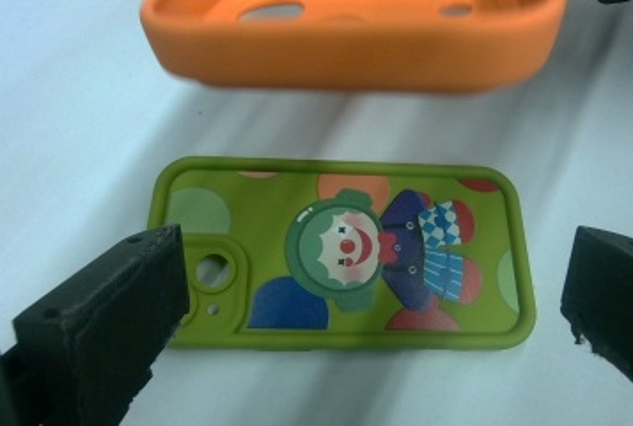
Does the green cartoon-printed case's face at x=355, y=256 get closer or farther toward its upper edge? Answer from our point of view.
Farther.
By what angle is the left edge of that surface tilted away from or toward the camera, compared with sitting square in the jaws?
Toward the camera by 4°.
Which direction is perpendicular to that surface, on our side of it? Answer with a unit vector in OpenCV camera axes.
[0.01, -0.34, -0.94]
